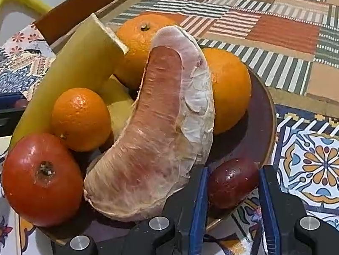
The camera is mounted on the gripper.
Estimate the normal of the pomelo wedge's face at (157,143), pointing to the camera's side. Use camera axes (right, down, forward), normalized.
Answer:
x=-0.37, y=-0.12, z=-0.92
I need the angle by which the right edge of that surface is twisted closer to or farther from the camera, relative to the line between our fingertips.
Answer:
9 degrees closer to the camera
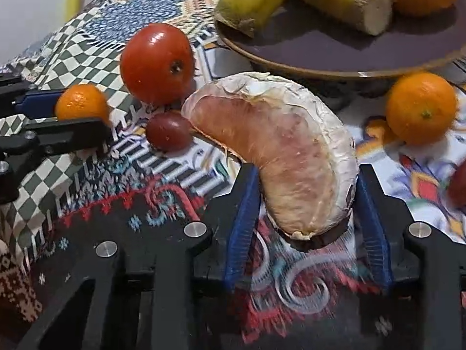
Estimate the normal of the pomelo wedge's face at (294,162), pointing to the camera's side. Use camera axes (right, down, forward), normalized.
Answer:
x=-0.62, y=-0.17, z=-0.76
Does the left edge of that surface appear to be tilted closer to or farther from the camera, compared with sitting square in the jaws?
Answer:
farther from the camera
